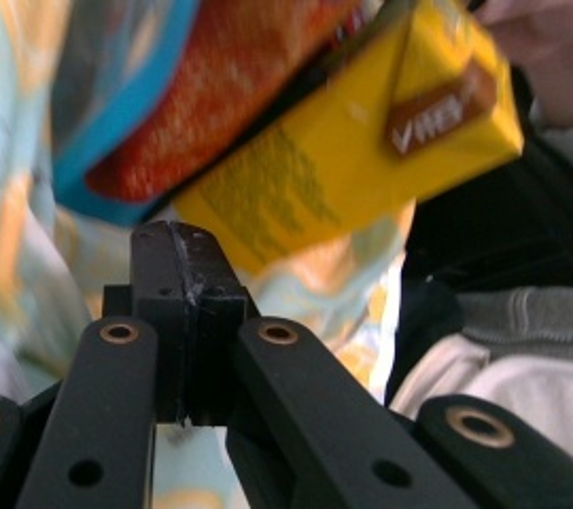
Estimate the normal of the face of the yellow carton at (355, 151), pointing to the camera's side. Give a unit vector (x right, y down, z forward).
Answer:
[-0.25, 0.53, -0.81]
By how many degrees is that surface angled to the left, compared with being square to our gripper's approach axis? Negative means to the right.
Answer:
32
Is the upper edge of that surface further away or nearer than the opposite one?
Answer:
Nearer.
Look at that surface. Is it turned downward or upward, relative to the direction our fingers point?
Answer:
Down.
